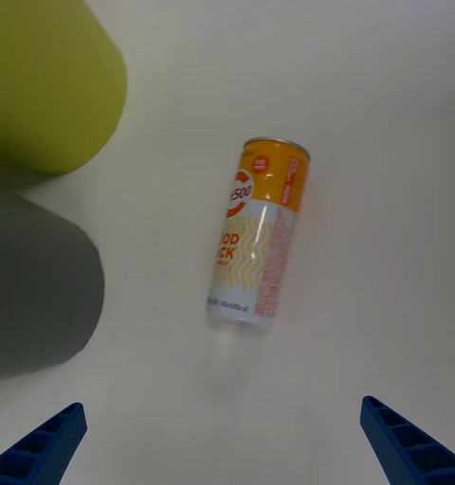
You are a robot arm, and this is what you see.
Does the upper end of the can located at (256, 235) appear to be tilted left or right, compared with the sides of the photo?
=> right
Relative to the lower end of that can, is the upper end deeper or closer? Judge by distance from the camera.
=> deeper
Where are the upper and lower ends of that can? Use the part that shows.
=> (276, 138) and (238, 324)
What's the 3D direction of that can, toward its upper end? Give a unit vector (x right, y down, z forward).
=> x=0.20, y=-0.97, z=0.16
